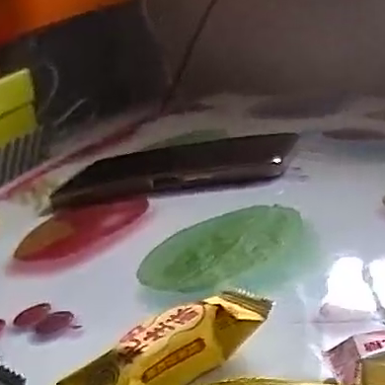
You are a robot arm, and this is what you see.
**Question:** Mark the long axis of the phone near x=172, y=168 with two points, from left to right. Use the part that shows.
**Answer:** x=49, y=195 and x=298, y=152

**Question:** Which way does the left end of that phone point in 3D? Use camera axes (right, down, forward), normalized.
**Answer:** (-0.95, 0.11, 0.30)

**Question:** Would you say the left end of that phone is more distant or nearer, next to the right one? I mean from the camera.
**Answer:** more distant

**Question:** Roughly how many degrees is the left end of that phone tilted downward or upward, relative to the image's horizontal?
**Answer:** down by 10°

